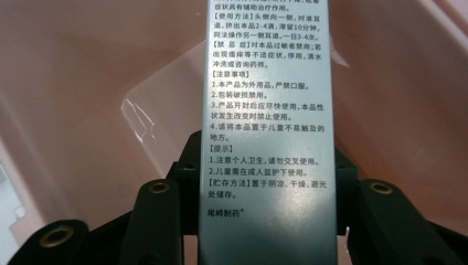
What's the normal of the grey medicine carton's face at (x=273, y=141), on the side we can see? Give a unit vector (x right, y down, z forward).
(0.00, -0.15, -0.99)
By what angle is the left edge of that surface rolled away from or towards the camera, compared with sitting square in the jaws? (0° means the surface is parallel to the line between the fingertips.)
1° away
